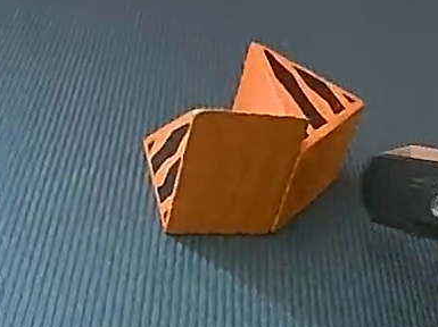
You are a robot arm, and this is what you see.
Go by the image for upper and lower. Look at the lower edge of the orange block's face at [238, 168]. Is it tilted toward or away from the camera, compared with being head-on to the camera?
away from the camera
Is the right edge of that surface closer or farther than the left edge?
farther
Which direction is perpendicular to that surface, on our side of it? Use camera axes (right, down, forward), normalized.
(0.27, 0.61, -0.74)
